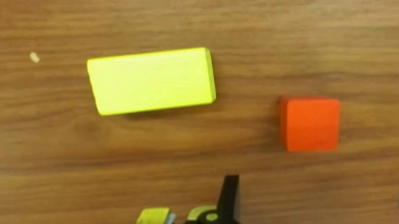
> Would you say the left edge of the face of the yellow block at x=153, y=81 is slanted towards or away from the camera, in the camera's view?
away
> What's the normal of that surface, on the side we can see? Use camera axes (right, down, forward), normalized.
x=-0.11, y=0.17, z=-0.98
